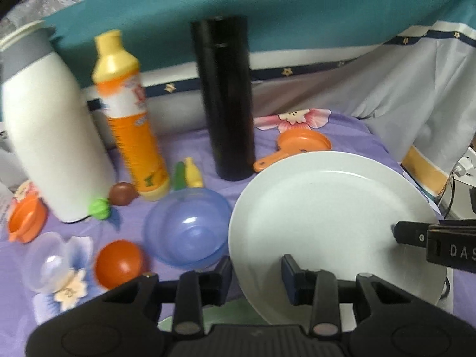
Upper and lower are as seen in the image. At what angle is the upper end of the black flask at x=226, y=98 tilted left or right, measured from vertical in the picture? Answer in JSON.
{"direction": "left", "degrees": 6}
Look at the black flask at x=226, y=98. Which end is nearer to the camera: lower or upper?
upper
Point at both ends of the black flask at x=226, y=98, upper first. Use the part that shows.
x=218, y=17 and x=236, y=181
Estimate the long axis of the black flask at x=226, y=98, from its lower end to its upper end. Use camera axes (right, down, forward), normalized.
[-0.09, -0.76, -0.64]
